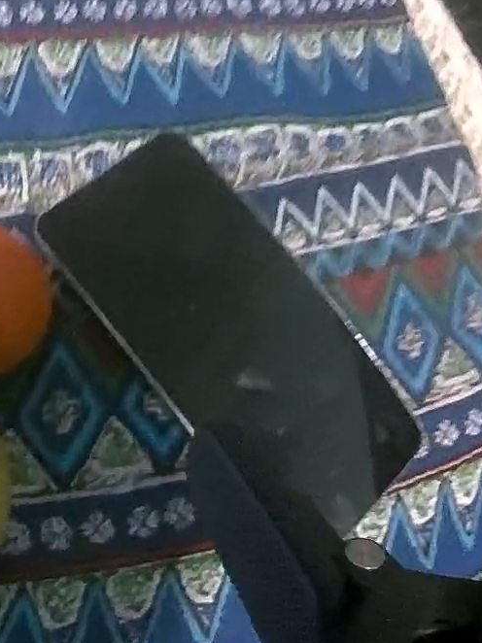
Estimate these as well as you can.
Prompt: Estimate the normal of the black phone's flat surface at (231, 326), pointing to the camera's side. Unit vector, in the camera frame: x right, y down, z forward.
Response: (0.35, -0.25, -0.90)

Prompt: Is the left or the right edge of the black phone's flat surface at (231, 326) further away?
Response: Right.

